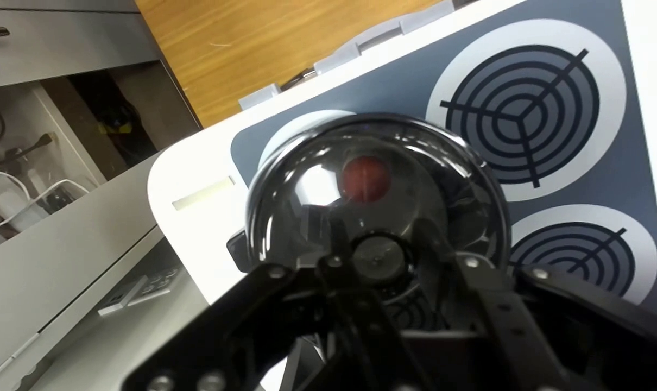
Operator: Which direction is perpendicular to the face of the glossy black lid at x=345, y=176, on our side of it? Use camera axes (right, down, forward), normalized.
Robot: x=-0.11, y=0.07, z=-0.99
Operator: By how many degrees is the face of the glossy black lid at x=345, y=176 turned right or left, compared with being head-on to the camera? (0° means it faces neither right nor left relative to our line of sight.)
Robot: left by 4°
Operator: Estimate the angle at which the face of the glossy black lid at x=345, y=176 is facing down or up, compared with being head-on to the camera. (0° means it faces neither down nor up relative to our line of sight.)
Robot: down by 2°
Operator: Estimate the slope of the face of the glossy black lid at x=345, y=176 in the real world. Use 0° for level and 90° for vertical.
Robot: 21°
